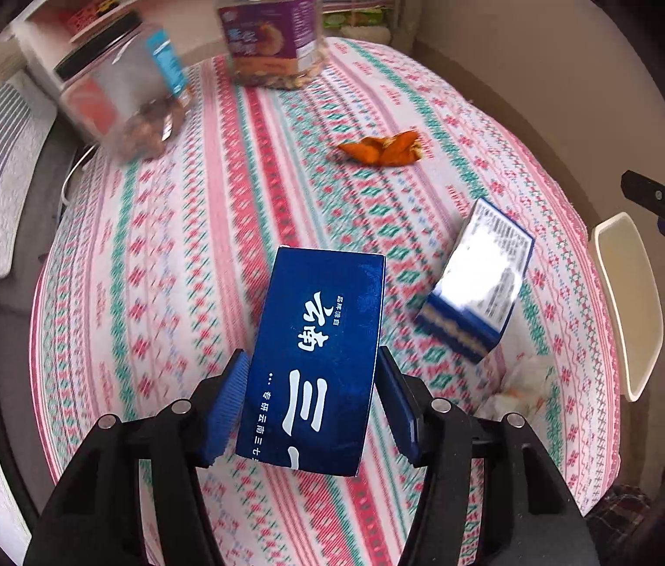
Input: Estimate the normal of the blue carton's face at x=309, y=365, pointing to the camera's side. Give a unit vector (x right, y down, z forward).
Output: [-0.05, -0.42, -0.91]
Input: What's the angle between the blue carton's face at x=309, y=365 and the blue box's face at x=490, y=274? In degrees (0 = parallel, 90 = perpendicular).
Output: 9°
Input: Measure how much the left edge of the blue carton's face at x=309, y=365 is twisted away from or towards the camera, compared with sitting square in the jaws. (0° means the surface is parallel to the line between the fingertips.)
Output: away by 8°
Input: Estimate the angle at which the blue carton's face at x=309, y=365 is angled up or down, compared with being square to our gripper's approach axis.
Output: up by 39°
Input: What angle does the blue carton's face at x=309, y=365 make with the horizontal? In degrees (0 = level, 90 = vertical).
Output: 8°
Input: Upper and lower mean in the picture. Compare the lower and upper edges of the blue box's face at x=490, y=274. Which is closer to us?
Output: lower
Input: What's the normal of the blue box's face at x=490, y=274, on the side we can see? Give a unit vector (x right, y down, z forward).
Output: [0.00, -0.27, -0.96]
